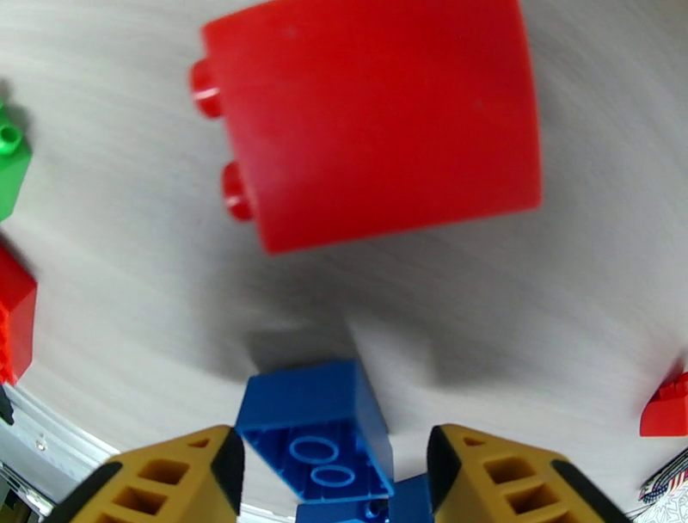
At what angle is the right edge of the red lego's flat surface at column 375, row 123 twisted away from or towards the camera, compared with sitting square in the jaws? towards by 3 degrees
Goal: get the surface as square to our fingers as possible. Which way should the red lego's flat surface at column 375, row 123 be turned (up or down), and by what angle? turn it up by 1 degree
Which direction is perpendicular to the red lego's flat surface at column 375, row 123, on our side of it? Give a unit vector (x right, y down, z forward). x=-0.04, y=0.46, z=-0.88
